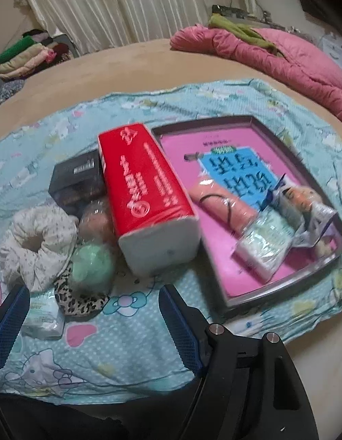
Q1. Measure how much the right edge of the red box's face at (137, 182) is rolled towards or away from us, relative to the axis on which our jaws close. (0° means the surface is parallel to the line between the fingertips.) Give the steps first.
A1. Normal (right, down, forward): [-0.05, -0.57, -0.82]
Line between the fingertips: [0.94, 0.01, 0.35]
Result: 20 degrees towards

